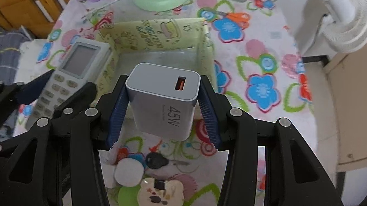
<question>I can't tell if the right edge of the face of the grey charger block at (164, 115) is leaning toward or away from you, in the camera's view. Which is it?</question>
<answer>Toward</answer>
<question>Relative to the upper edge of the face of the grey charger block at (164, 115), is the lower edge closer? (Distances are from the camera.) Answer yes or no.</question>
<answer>No</answer>
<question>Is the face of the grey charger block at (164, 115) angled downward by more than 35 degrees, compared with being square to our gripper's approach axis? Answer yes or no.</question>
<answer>No</answer>
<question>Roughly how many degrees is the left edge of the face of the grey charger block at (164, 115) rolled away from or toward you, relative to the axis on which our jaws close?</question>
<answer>14 degrees away</answer>
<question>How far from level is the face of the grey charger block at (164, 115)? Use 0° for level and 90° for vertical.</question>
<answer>71 degrees</answer>
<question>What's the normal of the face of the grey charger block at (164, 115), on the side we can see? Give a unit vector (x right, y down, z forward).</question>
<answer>(-0.16, 0.81, -0.57)</answer>
